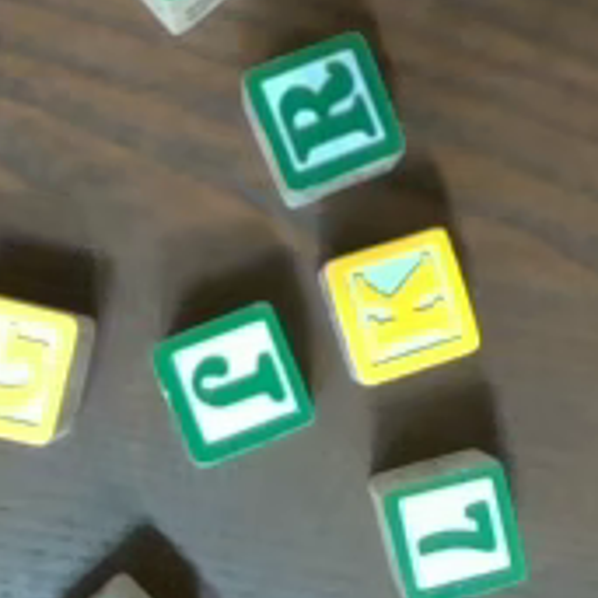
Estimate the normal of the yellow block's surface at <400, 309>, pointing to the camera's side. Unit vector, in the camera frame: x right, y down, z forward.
[0.04, -0.02, -1.00]
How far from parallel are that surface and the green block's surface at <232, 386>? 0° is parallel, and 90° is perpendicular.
1°
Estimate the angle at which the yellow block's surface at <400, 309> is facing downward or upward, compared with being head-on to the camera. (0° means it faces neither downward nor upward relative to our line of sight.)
upward by 1°
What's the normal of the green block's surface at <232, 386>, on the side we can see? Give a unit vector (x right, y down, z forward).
[0.02, -0.03, -1.00]
